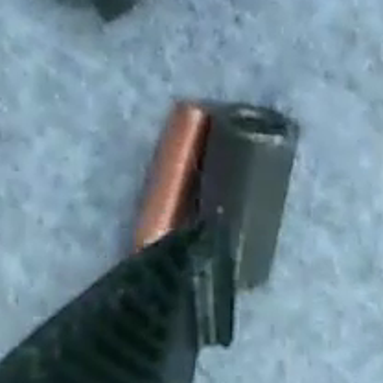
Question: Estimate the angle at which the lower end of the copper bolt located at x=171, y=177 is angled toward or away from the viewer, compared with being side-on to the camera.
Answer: 19° away from the viewer

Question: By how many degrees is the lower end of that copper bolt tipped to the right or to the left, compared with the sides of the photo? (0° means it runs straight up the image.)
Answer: 17° to the left

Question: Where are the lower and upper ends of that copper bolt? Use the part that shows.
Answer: x=148, y=253 and x=193, y=103

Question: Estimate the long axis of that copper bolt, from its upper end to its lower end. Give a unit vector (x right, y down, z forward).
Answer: [-0.27, 0.90, 0.34]

